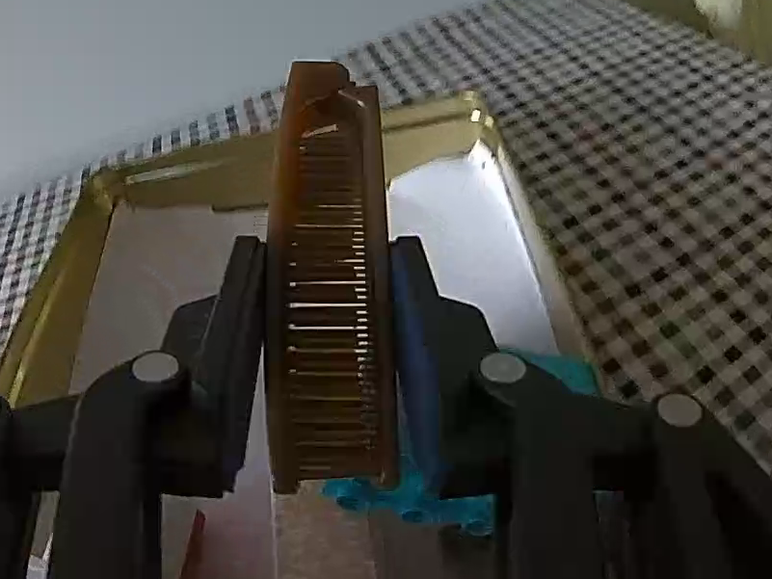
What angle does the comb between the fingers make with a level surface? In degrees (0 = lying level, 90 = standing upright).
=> 21 deg
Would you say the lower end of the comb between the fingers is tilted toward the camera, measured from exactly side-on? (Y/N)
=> Y
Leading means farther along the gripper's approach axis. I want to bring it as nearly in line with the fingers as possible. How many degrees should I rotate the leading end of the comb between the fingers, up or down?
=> turn it 37 deg down
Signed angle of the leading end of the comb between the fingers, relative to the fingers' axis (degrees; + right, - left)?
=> 0
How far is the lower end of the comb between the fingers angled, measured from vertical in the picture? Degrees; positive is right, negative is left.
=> 0
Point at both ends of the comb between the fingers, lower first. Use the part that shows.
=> 329,493 and 328,62
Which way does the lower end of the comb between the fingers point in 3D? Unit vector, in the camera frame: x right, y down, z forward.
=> (0.05, 0.94, -0.34)
